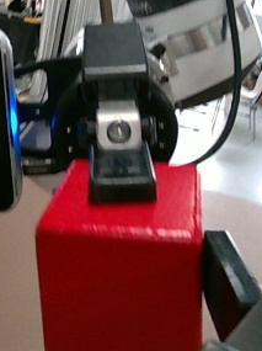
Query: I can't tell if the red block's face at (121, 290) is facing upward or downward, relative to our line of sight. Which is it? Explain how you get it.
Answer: Normal (right, down, forward): [-0.11, 0.40, -0.91]
Result: Down
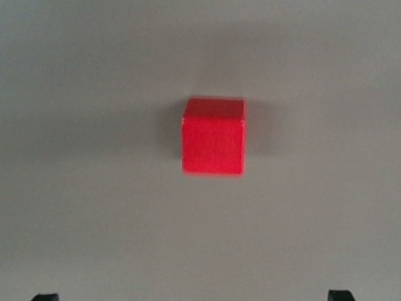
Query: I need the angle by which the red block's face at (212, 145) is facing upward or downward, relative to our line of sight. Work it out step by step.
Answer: Normal (right, down, forward): [-0.09, 0.45, -0.89]
Result: 26° down
